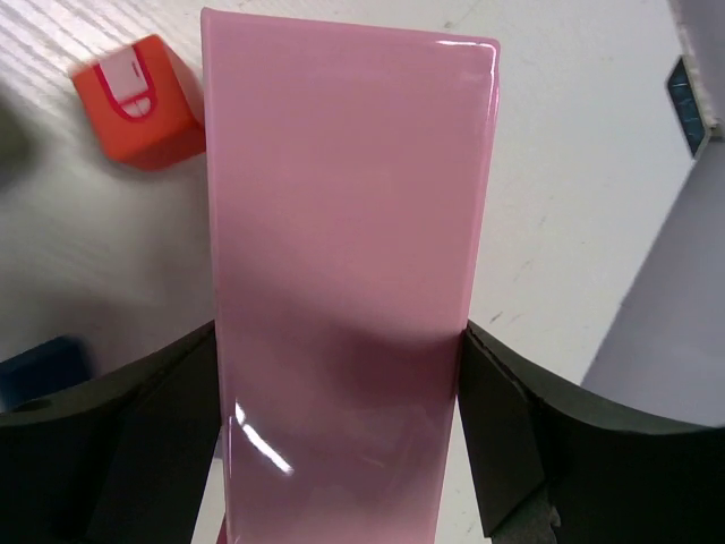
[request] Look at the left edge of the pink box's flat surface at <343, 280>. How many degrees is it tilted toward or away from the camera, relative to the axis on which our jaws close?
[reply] Toward the camera by 6°.
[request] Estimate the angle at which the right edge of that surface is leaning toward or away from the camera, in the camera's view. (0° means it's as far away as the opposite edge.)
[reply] Away from the camera by 4°.
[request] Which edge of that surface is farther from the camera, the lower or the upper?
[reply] The lower edge.
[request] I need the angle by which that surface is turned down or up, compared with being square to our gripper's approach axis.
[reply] Up by 32°.
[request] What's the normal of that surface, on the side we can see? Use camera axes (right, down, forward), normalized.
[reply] (0.10, 0.31, -0.94)
